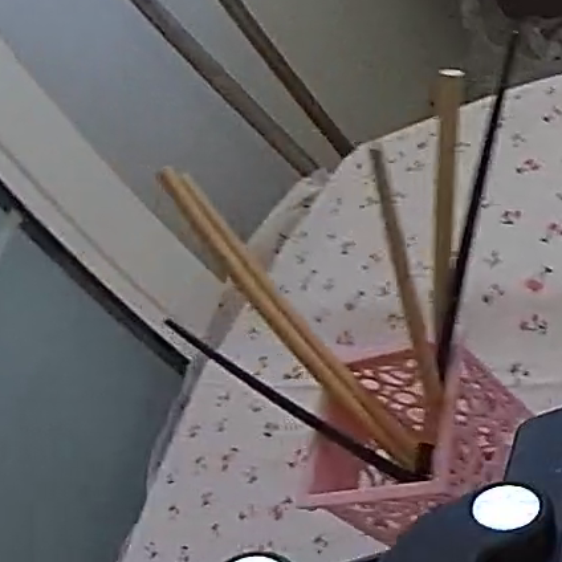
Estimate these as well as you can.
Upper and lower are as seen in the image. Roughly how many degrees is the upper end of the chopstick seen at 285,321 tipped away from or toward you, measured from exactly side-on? Away from me by 5°.
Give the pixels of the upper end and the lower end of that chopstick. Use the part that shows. 164,168 and 417,463
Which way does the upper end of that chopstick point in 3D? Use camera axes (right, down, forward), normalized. (-0.65, -0.75, 0.11)
